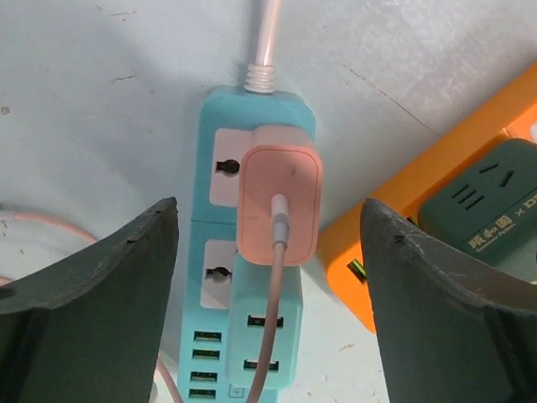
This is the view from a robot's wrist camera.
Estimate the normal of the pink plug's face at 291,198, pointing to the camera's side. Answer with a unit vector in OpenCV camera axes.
(-0.03, 0.27, -0.96)
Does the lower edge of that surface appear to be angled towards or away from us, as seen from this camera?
Away.
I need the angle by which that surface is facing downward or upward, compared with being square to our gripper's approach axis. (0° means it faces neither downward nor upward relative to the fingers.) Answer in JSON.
{"direction": "up", "degrees": 41}
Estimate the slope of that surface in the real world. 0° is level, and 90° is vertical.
6 degrees.
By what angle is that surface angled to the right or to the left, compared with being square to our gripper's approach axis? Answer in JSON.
{"direction": "left", "degrees": 1}
